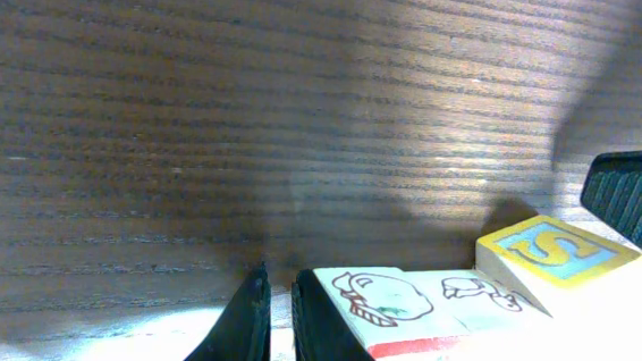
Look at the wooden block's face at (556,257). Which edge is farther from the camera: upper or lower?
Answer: The upper edge.
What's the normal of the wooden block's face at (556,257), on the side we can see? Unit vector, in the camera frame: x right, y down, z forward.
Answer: x=-0.18, y=-0.92, z=-0.36
